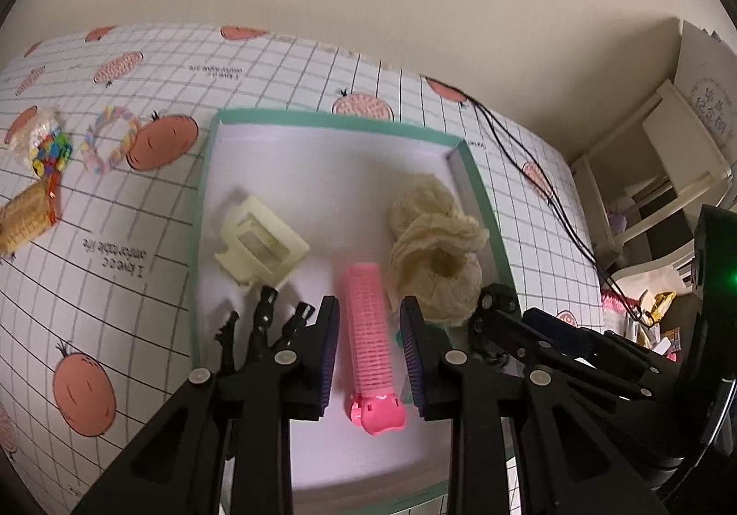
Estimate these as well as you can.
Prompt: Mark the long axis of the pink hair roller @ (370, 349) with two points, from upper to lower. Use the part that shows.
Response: (361, 262) and (379, 435)

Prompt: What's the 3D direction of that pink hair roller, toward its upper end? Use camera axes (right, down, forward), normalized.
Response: [-0.10, -0.93, 0.34]

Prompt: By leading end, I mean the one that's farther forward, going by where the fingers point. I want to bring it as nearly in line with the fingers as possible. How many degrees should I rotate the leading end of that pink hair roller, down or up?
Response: turn it 49 deg down

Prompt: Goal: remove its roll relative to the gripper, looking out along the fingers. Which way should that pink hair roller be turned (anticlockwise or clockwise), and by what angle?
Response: turn it 7 deg clockwise

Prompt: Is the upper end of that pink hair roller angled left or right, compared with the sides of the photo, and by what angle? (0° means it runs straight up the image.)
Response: 6 deg left

